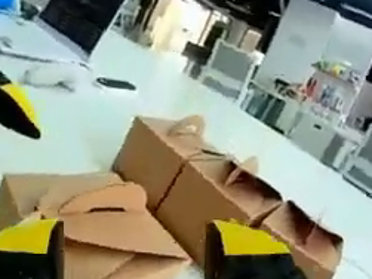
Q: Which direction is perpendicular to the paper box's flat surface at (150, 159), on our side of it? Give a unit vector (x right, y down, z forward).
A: x=-0.60, y=-0.06, z=-0.80
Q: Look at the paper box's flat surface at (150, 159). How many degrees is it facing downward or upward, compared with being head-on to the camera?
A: 1 degree up
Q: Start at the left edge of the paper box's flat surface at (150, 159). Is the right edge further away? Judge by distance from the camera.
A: no
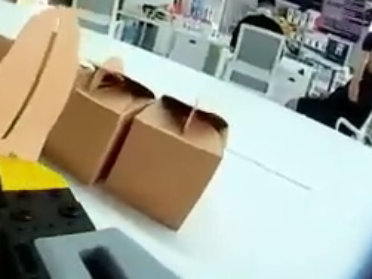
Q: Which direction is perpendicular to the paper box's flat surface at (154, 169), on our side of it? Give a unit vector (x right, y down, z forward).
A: x=-0.14, y=0.31, z=-0.94
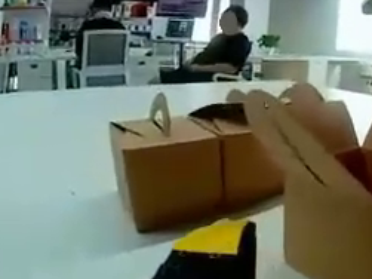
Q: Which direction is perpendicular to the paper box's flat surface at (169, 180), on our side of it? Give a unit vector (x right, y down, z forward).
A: x=0.38, y=0.25, z=-0.89
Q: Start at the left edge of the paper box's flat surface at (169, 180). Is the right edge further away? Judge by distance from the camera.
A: yes
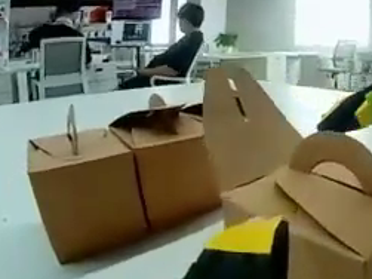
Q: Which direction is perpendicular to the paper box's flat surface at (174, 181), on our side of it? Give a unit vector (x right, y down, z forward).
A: x=0.50, y=0.20, z=-0.84
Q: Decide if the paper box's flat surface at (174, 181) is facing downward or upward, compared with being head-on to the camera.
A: down
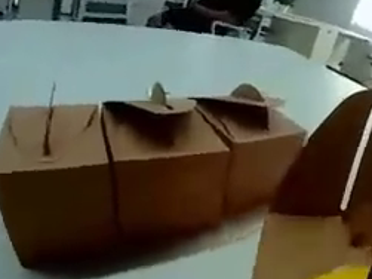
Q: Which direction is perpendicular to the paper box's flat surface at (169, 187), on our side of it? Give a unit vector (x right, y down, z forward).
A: x=0.37, y=0.47, z=-0.80
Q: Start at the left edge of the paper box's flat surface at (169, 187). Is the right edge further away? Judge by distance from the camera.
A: yes
